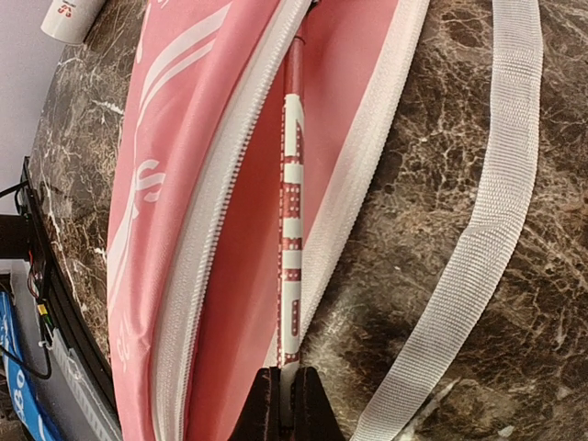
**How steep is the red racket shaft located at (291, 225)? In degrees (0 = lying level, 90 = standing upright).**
2 deg

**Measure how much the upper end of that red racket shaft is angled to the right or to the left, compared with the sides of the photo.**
1 deg right

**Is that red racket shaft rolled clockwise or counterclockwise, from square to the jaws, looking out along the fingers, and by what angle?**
2 deg CW

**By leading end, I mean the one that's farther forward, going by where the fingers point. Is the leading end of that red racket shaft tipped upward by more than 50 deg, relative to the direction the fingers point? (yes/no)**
yes

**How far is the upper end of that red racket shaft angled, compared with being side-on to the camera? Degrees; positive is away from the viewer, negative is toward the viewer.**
7

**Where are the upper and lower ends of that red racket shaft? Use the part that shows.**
(294, 23) and (287, 426)

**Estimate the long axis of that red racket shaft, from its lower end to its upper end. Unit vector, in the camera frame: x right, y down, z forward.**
(0.02, -1.00, 0.09)

